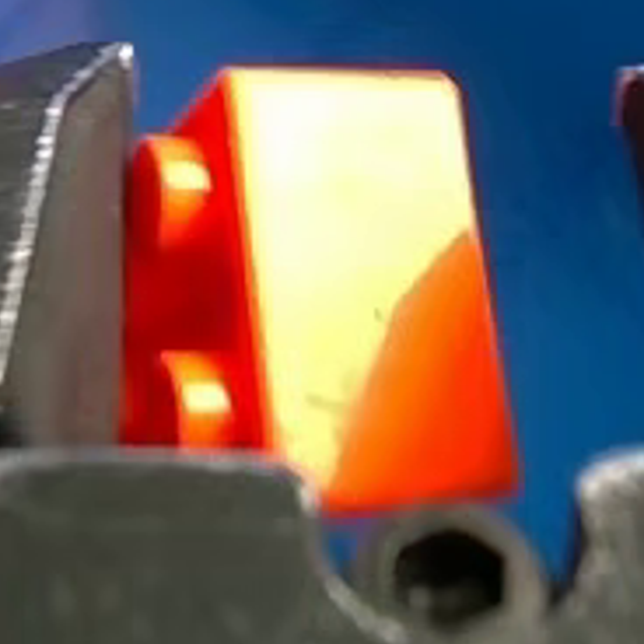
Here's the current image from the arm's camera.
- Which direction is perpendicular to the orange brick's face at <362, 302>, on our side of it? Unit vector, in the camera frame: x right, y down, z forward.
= x=0.34, y=-0.22, z=-0.92
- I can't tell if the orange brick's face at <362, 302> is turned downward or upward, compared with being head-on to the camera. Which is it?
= up
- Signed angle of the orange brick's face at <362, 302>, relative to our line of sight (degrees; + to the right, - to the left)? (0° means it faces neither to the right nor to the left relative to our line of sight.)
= 22
